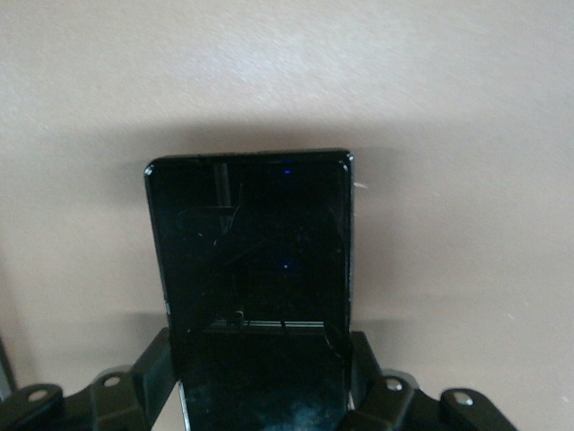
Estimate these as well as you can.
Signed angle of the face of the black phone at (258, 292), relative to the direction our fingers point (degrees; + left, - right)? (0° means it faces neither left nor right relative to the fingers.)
4
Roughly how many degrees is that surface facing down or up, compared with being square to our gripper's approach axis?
9° down
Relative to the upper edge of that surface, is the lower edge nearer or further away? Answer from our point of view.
further away
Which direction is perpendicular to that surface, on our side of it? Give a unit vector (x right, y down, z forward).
x=-0.06, y=0.27, z=-0.96
